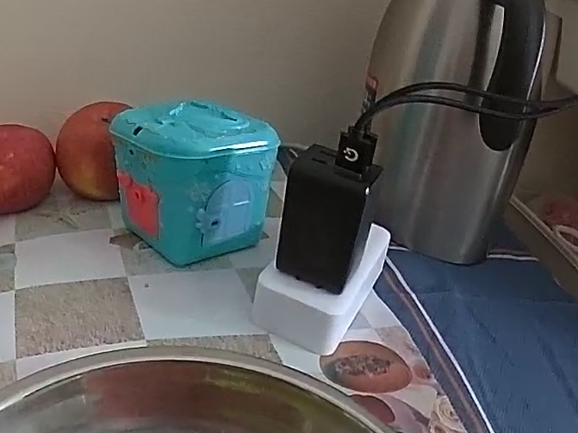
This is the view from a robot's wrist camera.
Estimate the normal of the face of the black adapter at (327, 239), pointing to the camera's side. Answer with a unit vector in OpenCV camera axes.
[-0.34, 0.42, -0.84]
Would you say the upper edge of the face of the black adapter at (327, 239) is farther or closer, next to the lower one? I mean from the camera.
Closer.
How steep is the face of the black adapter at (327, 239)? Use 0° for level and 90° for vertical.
89 degrees.
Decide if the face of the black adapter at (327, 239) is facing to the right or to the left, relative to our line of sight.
Left.
